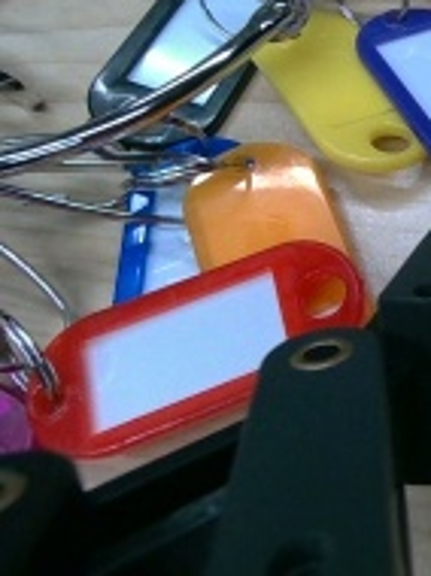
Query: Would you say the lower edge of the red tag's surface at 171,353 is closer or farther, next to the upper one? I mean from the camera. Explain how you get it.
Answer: Normal (right, down, forward): x=-0.48, y=-0.27, z=-0.83
Result: closer
